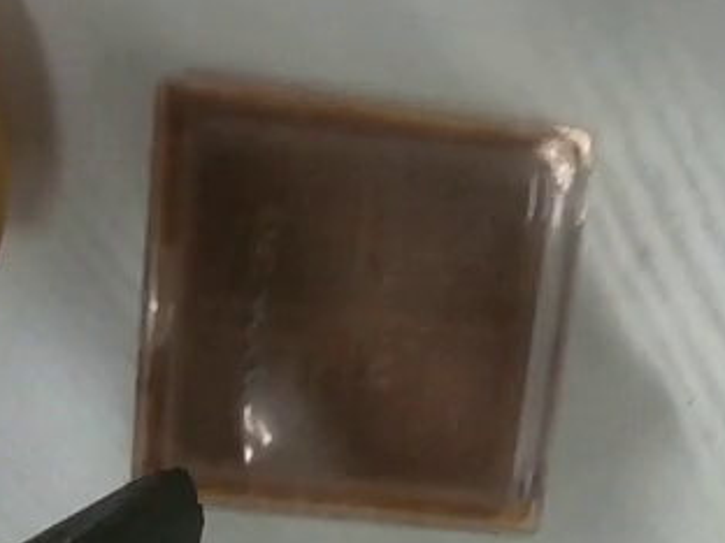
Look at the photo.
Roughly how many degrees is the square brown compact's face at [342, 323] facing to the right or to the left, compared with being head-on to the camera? Left by 4 deg.
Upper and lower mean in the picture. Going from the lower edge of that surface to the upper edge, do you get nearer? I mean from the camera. Yes.
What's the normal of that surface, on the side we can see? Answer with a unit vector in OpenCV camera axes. (-0.05, 0.09, -0.99)
